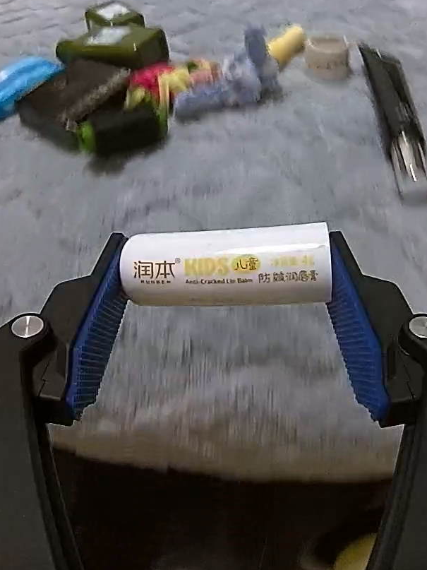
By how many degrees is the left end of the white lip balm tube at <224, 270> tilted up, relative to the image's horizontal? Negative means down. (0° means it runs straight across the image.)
0
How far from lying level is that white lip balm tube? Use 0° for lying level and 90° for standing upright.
1 degree
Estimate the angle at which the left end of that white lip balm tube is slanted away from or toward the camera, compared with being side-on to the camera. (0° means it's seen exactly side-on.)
7 degrees away
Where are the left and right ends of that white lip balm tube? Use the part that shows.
<118, 268> and <331, 266>
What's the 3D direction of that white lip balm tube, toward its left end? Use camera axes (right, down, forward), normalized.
[-0.99, 0.00, 0.14]
